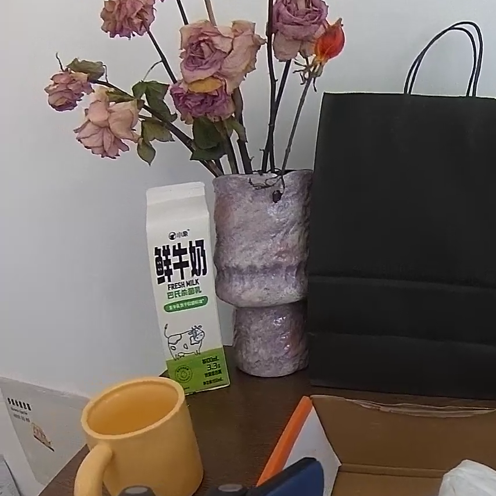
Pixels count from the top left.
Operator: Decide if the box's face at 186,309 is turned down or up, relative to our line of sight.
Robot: down
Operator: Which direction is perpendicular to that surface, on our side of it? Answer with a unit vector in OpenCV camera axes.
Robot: [0.20, 0.13, -0.97]
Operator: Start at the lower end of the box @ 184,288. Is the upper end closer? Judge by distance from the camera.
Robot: yep
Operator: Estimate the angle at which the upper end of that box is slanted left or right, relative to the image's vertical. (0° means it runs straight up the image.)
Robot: left by 6°
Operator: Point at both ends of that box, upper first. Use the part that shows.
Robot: 178,184 and 200,392
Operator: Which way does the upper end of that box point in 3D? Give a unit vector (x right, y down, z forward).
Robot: [-0.07, -0.99, -0.13]
